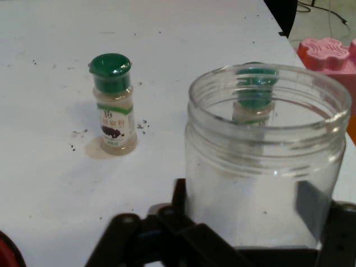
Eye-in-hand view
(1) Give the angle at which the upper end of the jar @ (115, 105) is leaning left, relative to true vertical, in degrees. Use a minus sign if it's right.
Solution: -3
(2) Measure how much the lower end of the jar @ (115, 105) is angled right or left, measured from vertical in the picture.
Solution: Right by 7°.
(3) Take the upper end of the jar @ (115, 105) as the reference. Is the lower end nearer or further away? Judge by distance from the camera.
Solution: Further away.
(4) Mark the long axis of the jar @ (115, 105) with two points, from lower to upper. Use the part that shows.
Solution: (121, 154) and (108, 53)
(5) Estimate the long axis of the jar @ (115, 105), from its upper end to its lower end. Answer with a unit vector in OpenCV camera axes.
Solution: x=-0.02, y=0.77, z=0.64
